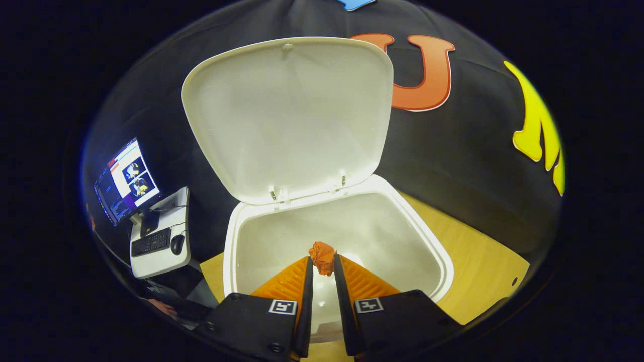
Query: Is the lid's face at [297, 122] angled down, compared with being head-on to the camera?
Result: yes
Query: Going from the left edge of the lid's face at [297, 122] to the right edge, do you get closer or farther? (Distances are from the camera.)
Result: farther
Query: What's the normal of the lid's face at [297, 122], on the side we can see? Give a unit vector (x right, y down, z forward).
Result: [0.27, 0.62, -0.74]
